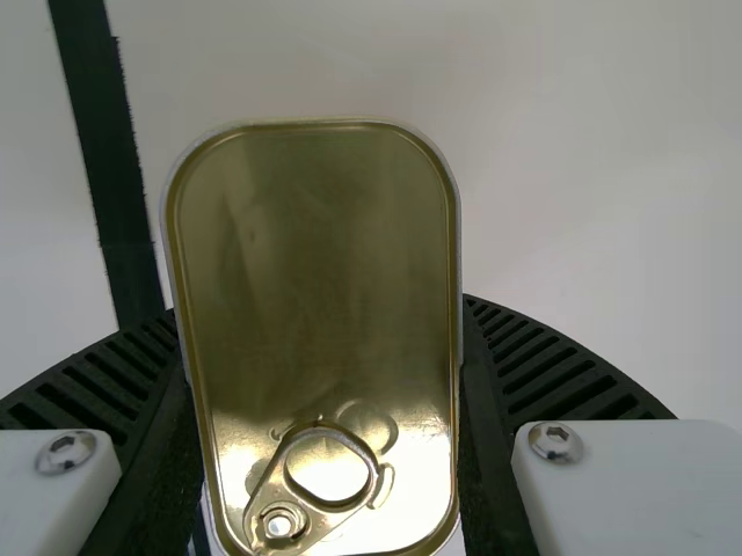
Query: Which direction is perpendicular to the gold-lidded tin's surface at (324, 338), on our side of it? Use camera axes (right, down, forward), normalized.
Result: x=0.09, y=0.11, z=-0.99
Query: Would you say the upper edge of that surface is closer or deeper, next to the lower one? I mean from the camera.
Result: Closer.
